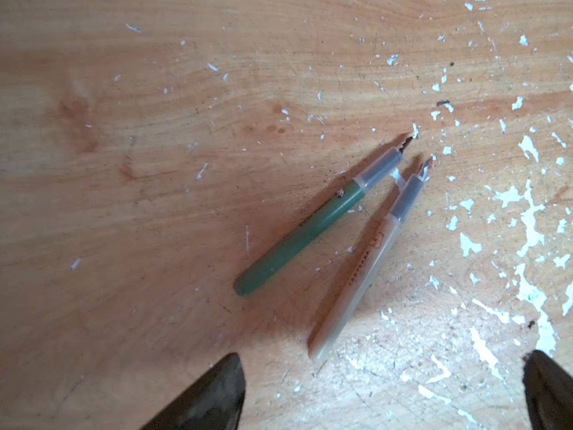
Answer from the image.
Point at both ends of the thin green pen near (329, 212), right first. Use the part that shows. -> (413, 140) and (235, 292)
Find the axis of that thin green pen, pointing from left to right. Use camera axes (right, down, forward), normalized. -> [0.78, -0.63, -0.04]
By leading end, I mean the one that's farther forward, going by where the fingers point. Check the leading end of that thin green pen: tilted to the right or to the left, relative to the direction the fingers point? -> To the right
